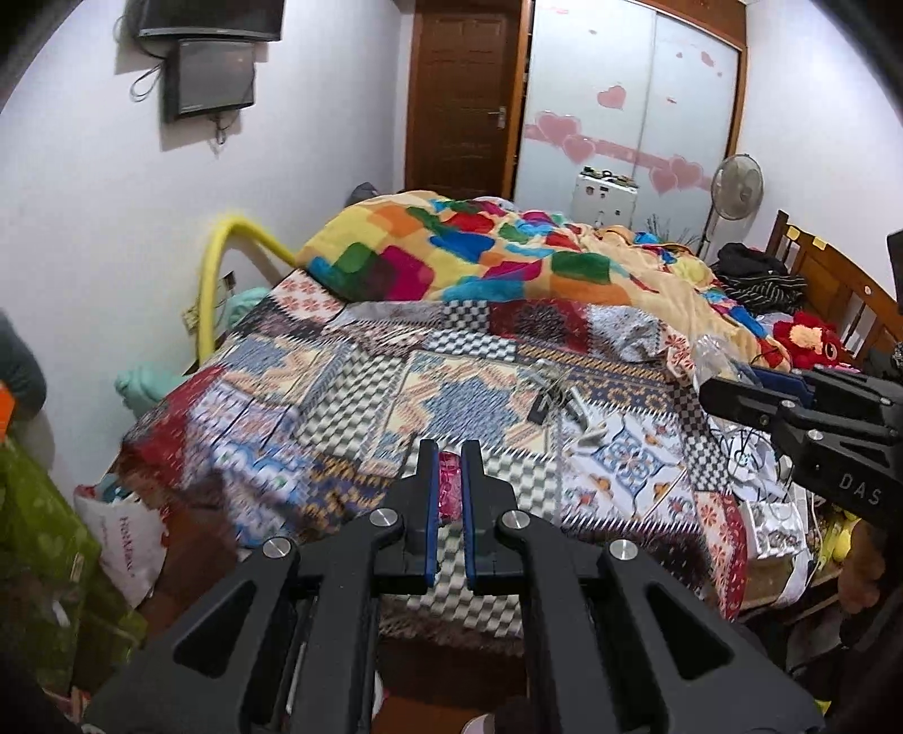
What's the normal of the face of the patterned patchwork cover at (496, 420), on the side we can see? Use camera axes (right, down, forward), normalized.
[0.05, -0.76, -0.65]
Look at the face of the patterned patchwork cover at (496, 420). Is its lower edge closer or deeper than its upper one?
Closer.
